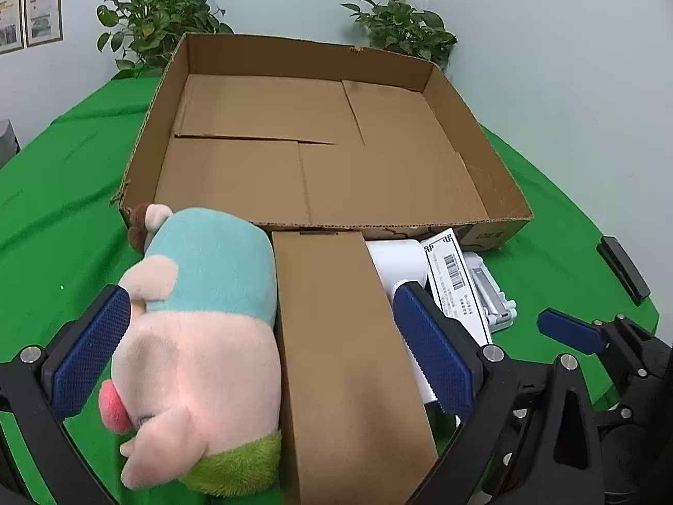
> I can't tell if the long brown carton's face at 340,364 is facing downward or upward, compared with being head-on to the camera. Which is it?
upward
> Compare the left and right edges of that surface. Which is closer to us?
the left edge
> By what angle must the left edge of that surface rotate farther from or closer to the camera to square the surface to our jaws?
turn it 4° farther from the camera
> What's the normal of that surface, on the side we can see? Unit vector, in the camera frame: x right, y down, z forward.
x=0.23, y=-0.70, z=-0.68
